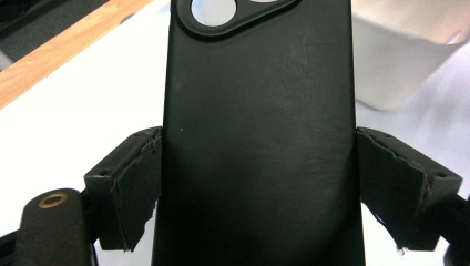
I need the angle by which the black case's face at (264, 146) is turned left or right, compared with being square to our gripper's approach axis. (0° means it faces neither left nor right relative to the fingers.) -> left by 4 deg
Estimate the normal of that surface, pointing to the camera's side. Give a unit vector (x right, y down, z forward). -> x=-0.06, y=-0.13, z=-0.99
